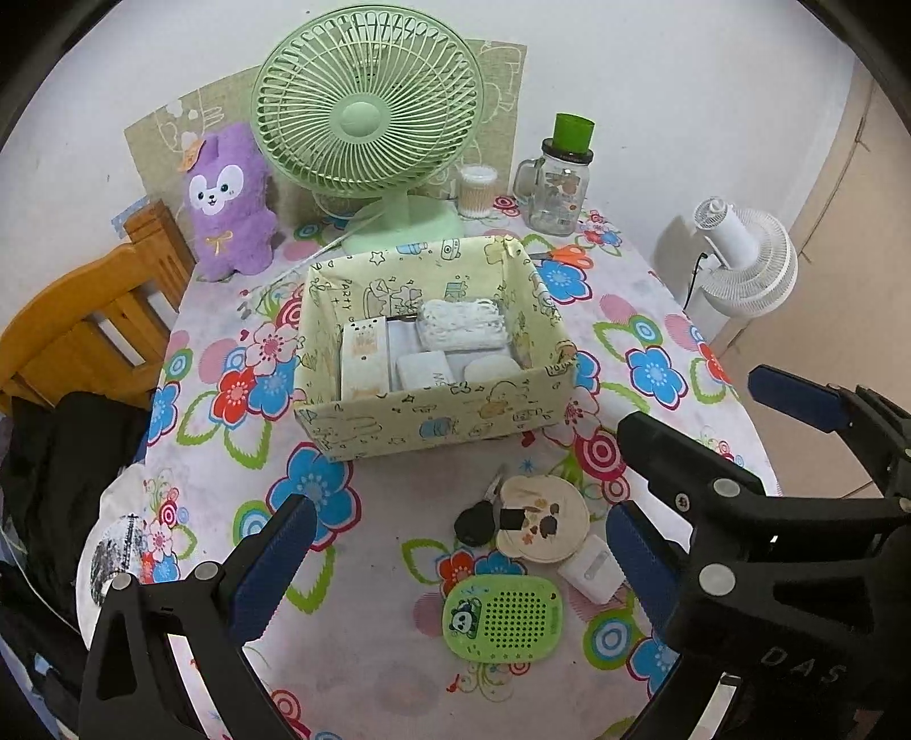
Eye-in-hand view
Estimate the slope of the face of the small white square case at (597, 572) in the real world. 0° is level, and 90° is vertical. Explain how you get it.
Normal (right, down, forward): x=0.00, y=-0.59, z=-0.81
Up: x=0.03, y=-0.57, z=-0.82
Result: 2 degrees
